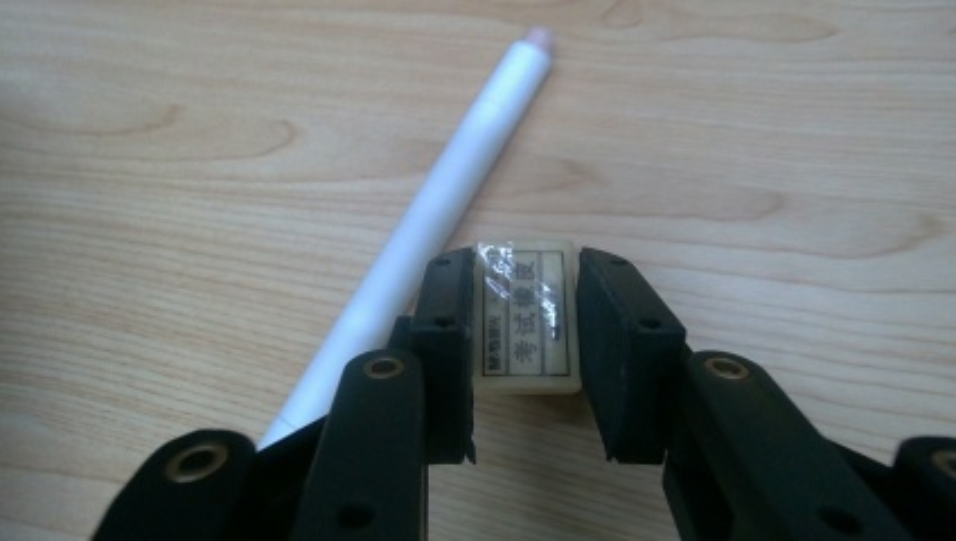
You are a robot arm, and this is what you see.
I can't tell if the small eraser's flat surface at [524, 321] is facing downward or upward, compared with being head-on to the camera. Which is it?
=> upward
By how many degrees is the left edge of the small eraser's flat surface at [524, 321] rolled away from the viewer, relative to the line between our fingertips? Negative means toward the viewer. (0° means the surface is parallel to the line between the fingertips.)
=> -1
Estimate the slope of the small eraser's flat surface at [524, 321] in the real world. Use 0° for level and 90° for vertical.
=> 8°
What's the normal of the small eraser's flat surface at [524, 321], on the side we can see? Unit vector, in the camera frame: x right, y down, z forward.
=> (0.03, -0.31, -0.95)
